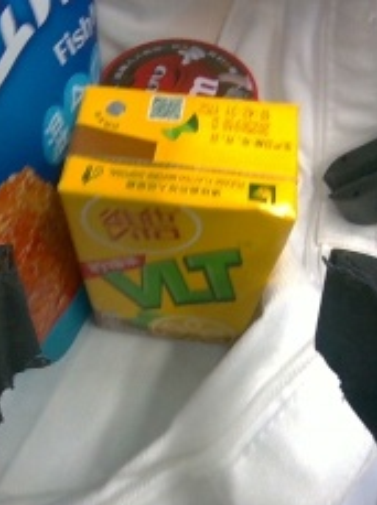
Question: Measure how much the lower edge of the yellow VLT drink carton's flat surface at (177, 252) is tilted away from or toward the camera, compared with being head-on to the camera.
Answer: Away by 59 degrees

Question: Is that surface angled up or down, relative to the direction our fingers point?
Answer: Down

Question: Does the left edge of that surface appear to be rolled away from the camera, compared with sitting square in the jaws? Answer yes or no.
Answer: Yes

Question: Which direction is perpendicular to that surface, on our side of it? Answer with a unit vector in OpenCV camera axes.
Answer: [-0.11, 0.85, -0.52]

